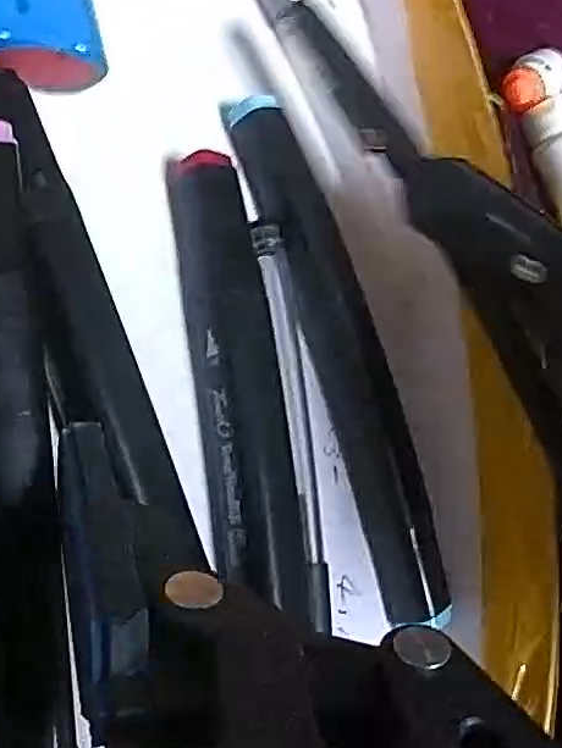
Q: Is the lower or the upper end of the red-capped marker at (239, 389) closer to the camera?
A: the lower end
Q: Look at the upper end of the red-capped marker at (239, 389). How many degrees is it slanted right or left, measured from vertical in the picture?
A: 10 degrees left
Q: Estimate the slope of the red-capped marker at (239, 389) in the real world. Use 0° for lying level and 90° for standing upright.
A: 4 degrees
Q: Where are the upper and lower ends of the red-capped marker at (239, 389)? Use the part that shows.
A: (191, 153) and (271, 626)
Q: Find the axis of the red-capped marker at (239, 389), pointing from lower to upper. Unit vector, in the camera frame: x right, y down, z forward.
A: [-0.20, -0.95, 0.22]
